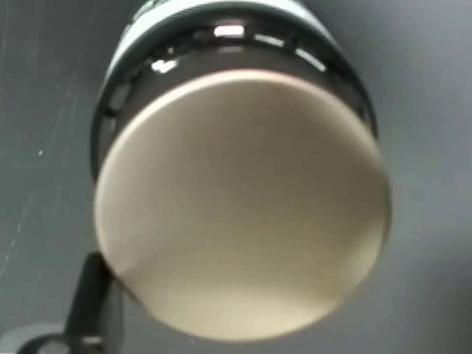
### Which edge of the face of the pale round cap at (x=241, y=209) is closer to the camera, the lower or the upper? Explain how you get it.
Normal (right, down, forward): x=0.04, y=0.35, z=-0.94
Result: Upper

